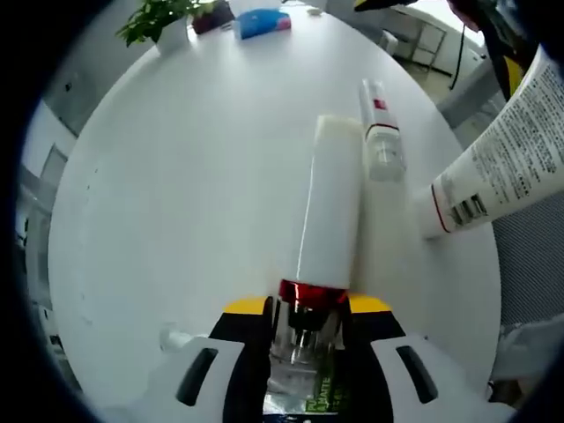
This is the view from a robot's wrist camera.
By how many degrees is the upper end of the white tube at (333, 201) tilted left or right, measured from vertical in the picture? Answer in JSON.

{"direction": "right", "degrees": 6}

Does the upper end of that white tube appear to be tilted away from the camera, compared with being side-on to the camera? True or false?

true

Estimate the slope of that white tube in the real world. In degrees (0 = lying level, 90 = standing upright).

1°

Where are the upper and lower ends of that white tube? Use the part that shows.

(340, 117) and (322, 285)

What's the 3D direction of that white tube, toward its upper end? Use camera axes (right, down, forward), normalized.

[0.19, -0.93, 0.31]

